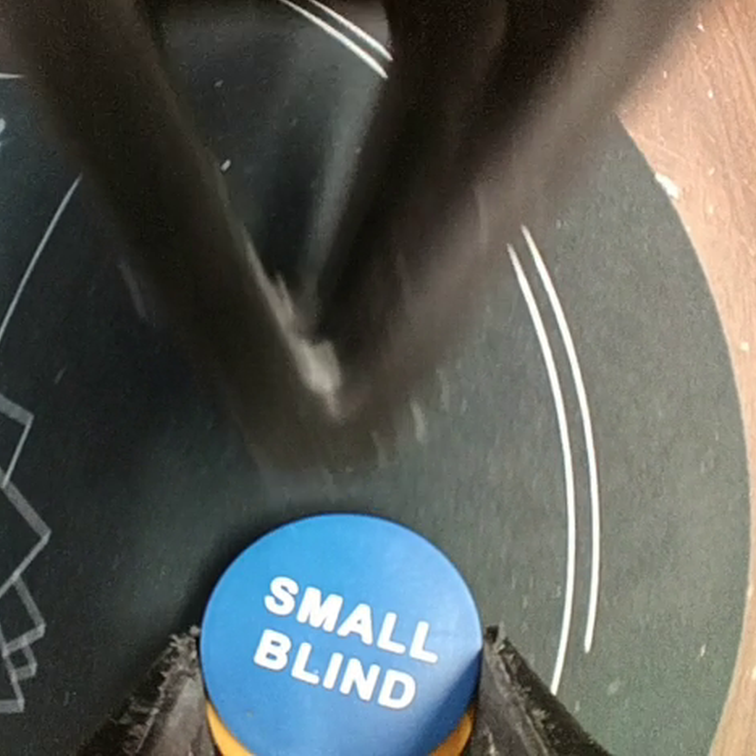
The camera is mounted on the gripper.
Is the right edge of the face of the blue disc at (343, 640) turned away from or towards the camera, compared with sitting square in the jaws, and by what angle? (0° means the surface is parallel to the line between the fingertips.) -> 0°
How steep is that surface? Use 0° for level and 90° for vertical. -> 14°
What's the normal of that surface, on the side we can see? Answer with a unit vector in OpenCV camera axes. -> [0.05, -0.43, -0.90]
